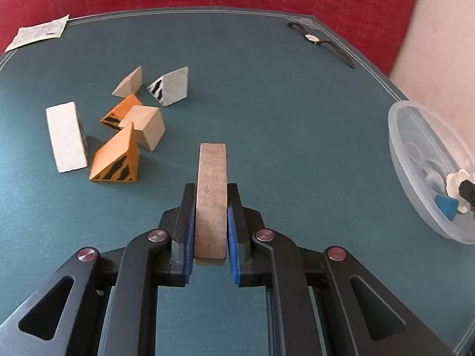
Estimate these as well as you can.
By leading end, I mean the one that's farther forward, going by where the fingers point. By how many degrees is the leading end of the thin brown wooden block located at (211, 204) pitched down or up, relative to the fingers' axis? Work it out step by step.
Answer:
Ends: upper (214, 143); lower (209, 264)
Axis, lower to upper (right, down, forward): (-0.02, -0.87, 0.50)
Fingers: (-0.10, -0.46, 0.88)
Result: 33° up
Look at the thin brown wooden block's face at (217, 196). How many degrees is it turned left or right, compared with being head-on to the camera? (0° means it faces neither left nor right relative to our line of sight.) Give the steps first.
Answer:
Normal (right, down, forward): (0.19, -0.50, -0.85)
Result: 7° right
